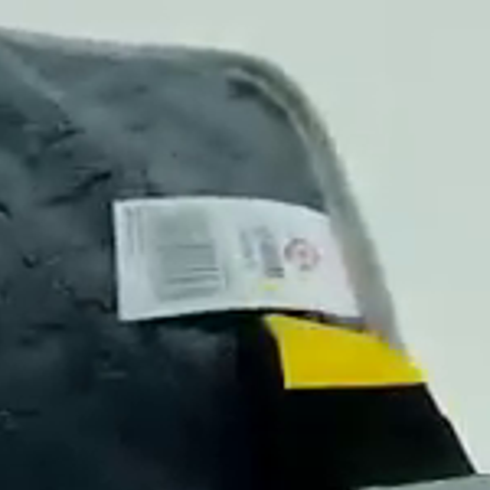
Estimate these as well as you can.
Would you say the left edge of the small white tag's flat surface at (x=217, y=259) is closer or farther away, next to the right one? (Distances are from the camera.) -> Closer.
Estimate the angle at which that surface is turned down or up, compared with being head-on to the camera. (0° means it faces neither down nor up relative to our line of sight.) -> Up by 42°.
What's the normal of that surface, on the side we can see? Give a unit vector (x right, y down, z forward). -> (0.23, -0.67, -0.71)
